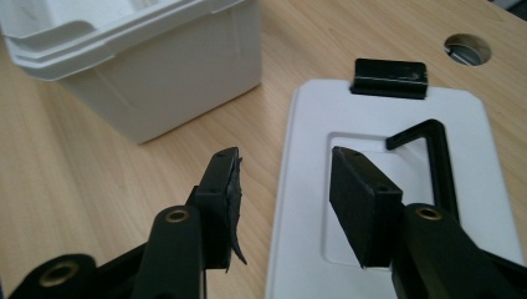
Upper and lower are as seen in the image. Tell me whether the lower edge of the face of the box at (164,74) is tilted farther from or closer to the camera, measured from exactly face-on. farther
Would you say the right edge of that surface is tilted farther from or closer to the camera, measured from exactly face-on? farther
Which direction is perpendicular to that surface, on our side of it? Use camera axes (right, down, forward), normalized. (0.50, 0.79, -0.34)
